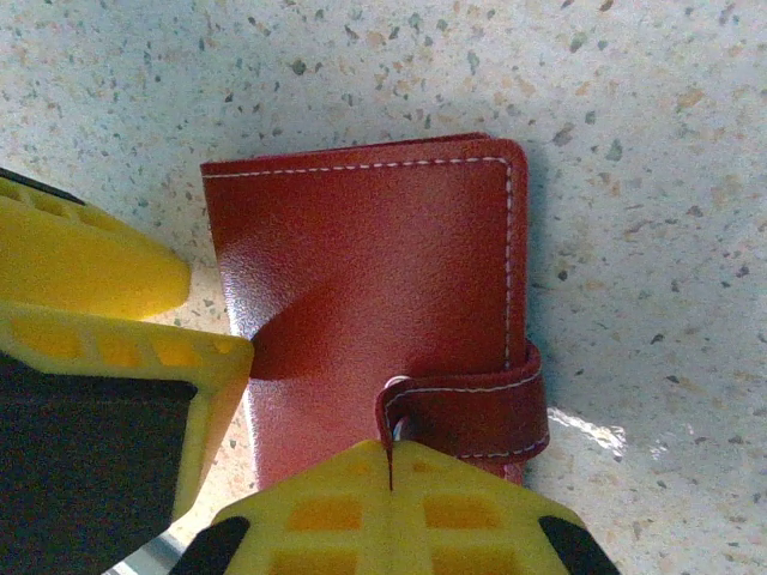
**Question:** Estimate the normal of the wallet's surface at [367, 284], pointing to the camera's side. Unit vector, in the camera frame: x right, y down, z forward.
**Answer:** (-0.40, 0.27, -0.88)

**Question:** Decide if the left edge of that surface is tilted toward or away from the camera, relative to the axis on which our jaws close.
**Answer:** away from the camera

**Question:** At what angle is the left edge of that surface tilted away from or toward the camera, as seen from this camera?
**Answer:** 26 deg away from the camera

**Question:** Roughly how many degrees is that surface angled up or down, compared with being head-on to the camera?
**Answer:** 17 deg down

